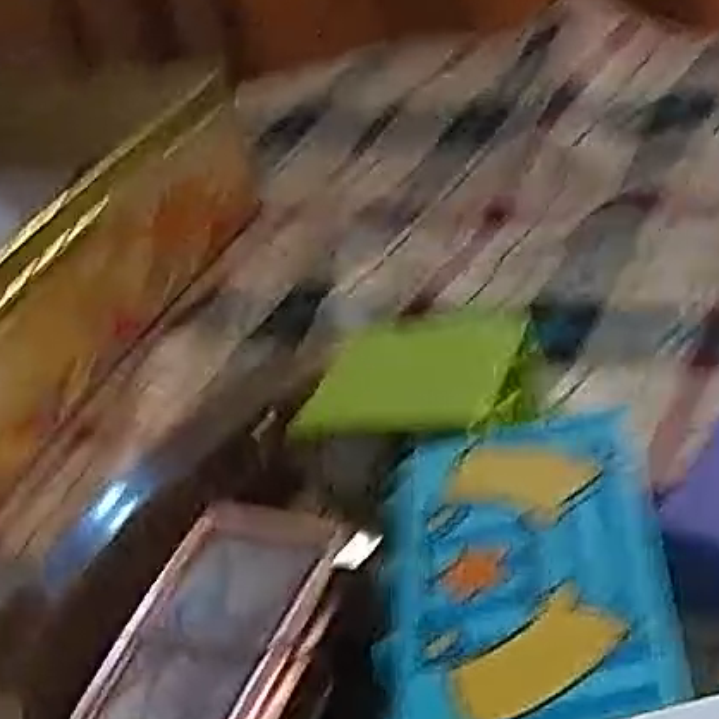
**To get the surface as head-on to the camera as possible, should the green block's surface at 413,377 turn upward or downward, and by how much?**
turn it down by 55°

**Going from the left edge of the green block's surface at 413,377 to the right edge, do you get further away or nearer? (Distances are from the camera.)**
nearer

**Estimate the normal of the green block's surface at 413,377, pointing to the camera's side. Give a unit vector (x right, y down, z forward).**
x=-0.31, y=-0.79, z=-0.53

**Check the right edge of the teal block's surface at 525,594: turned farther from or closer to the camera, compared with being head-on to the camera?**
closer

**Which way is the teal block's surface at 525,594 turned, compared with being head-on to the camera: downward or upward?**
up

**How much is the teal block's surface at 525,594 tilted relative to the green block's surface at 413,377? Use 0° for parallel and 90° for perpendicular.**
1°

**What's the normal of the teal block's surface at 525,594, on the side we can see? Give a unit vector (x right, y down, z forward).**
x=-0.32, y=-0.79, z=-0.52

